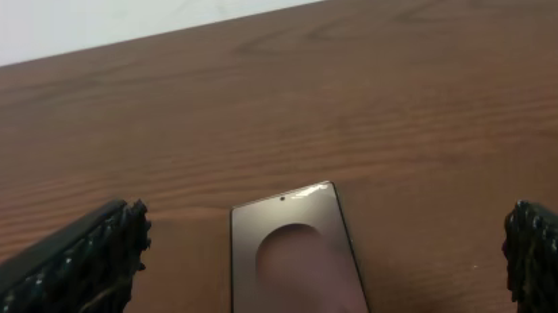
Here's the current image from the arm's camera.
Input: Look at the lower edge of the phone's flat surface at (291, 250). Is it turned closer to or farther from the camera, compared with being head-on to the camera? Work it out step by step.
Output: Normal (right, down, forward): [-0.21, -0.71, -0.67]
Result: closer to the camera
